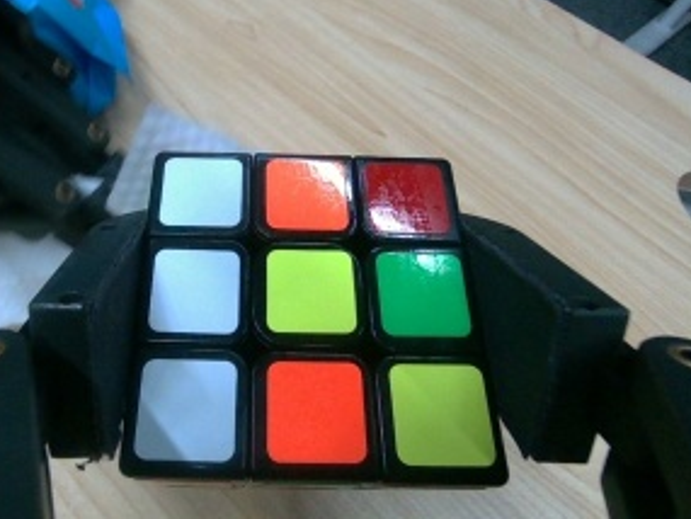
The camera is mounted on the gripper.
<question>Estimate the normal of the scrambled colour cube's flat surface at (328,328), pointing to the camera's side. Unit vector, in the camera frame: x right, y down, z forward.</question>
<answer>(0.18, -0.42, -0.89)</answer>
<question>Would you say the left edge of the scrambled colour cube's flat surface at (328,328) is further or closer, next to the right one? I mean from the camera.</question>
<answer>Closer.</answer>
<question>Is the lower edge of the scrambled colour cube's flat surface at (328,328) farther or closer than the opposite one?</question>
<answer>Closer.</answer>
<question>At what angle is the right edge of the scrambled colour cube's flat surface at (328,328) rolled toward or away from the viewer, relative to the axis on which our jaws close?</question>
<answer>Away by 1 degree.</answer>
